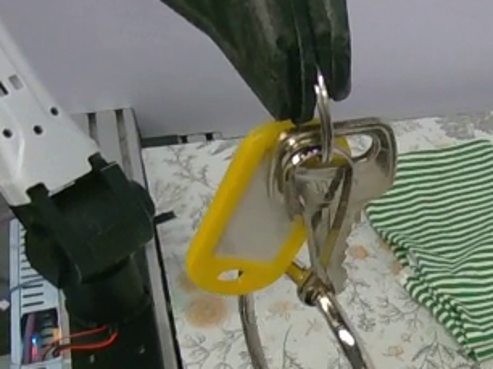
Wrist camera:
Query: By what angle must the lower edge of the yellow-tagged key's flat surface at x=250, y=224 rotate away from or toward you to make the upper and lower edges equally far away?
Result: turn it 39° toward me
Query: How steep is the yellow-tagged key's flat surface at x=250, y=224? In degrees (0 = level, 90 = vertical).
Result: 87°
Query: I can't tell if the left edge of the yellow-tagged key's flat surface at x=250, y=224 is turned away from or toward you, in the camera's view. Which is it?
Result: toward me
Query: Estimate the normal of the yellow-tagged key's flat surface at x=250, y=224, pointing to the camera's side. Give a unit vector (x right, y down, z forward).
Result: [0.14, 0.57, -0.81]
